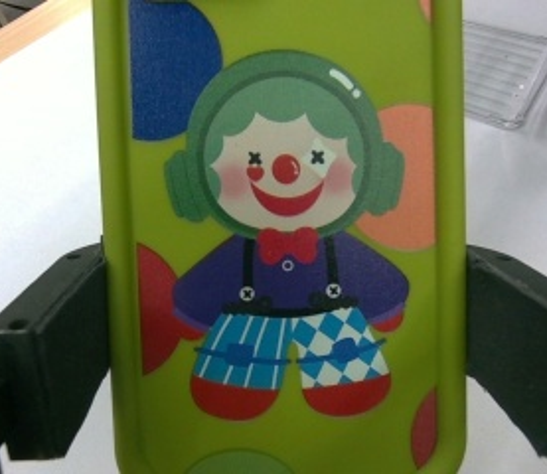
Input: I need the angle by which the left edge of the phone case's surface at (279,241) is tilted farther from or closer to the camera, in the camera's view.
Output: 5° closer
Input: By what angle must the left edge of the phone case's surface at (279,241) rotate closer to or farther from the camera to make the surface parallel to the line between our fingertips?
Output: Turn it 1° farther from the camera
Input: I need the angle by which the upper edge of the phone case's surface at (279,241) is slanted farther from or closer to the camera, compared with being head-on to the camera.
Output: 4° closer
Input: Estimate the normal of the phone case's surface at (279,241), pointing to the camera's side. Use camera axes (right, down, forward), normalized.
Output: x=0.08, y=0.05, z=-1.00
